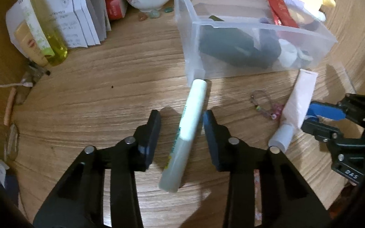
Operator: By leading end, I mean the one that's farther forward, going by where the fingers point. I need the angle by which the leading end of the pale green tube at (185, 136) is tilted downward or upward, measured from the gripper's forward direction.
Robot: Upward by 39°.
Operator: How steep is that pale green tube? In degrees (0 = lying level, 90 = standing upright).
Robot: 1°.
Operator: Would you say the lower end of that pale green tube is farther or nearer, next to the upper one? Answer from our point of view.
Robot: Nearer.
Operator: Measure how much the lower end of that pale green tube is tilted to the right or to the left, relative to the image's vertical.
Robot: To the left by 17°.
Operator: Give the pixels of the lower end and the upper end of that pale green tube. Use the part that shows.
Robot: (167, 191) and (201, 79)
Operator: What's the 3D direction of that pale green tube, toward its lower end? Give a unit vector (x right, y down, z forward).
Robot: (-0.28, 0.89, -0.36)
